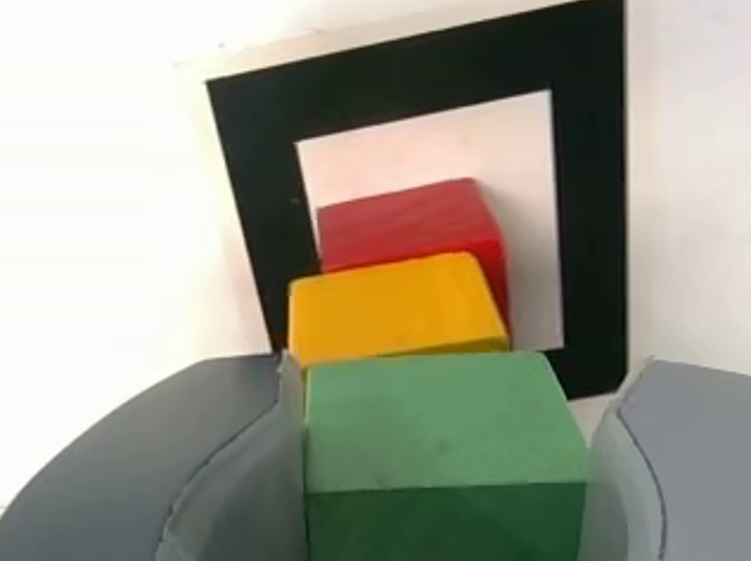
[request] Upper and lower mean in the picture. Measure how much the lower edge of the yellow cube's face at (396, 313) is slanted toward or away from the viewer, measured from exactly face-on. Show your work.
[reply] Normal (right, down, forward): x=-0.15, y=-0.86, z=-0.48
Result: Toward the viewer by 59°
